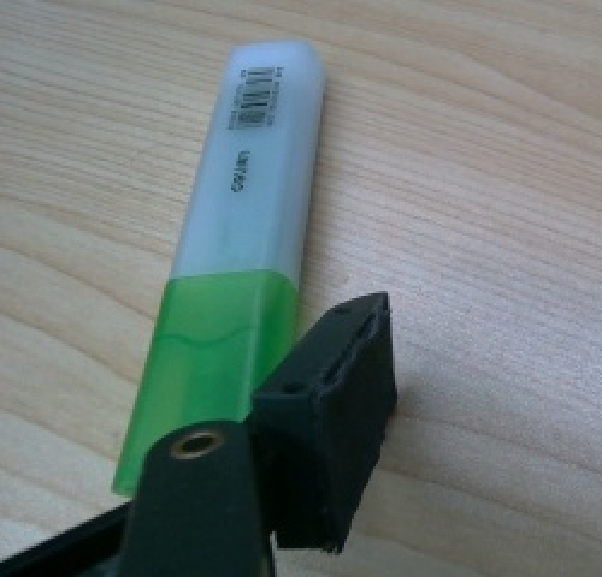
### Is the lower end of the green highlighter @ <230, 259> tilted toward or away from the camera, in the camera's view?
toward the camera

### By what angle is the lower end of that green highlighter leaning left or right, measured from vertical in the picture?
15 deg left

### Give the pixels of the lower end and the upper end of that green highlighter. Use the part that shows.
<170, 495> and <289, 35>

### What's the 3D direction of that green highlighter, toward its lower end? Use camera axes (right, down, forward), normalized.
[-0.14, 0.86, -0.49]

